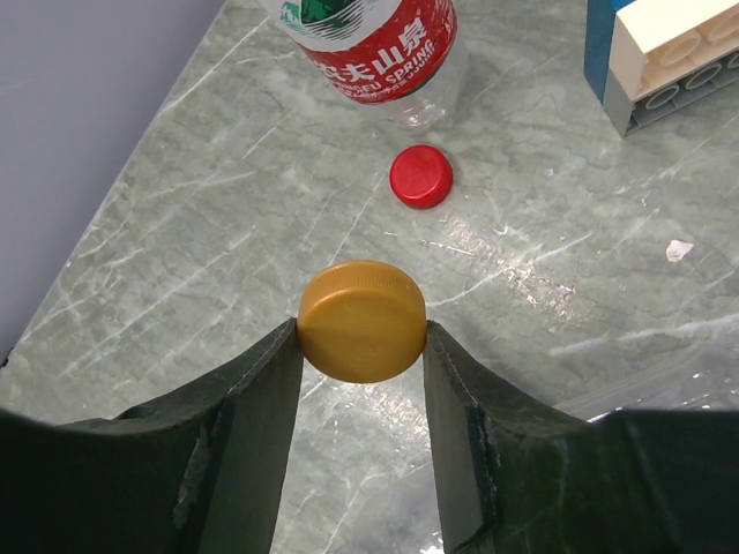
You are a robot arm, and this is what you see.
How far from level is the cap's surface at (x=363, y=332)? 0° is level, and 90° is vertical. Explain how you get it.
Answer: Normal (right, down, forward): (-0.06, 0.50, -0.87)
Up: (-0.40, -0.14, -0.90)
Result: 42 degrees
